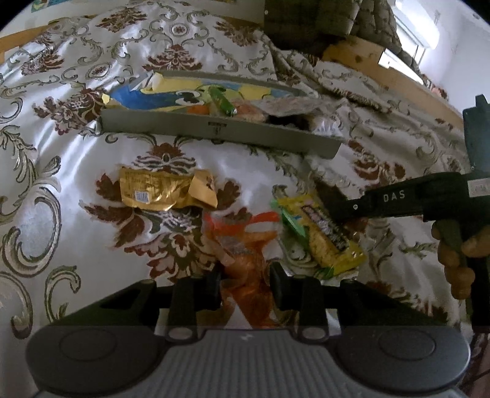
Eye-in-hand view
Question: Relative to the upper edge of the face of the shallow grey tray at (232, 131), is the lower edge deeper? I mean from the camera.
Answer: Yes

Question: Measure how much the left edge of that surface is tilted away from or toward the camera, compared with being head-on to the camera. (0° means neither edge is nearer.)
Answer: Toward by 1°

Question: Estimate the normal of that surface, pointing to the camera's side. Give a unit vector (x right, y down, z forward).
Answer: (0.05, 0.75, -0.66)

